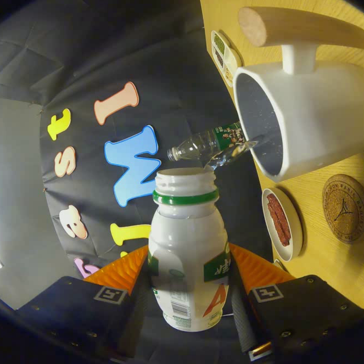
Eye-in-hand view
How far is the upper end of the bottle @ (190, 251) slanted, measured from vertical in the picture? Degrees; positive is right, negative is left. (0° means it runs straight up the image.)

-7

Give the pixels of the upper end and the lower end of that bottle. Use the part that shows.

(181, 168) and (201, 331)

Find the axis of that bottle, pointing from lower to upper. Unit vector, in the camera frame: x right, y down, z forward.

x=-0.09, y=-1.00, z=-0.02

